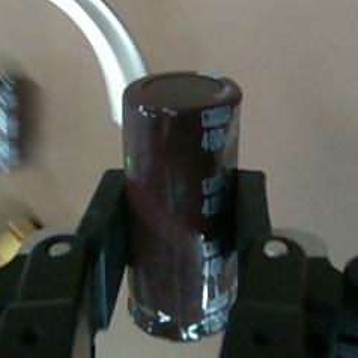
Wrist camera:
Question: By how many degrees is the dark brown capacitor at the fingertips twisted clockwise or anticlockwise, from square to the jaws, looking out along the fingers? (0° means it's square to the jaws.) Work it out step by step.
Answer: Ends: lower <181, 340>; upper <181, 72>
Axis, upper to lower (right, down, forward): (0.01, 0.91, 0.42)
Fingers: (0.07, -0.37, 0.93)
Result: 2 degrees clockwise

